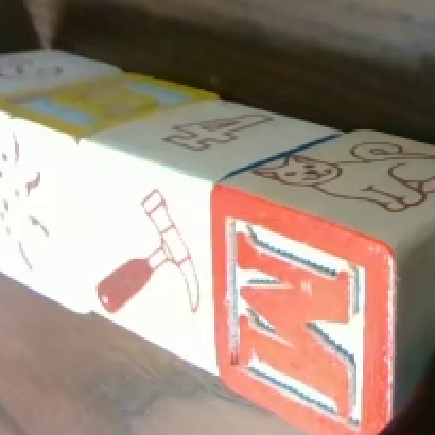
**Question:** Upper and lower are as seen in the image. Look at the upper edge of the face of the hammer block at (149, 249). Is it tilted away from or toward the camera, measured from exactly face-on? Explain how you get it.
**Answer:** Normal (right, down, forward): x=-0.75, y=0.28, z=-0.60
Result: toward the camera

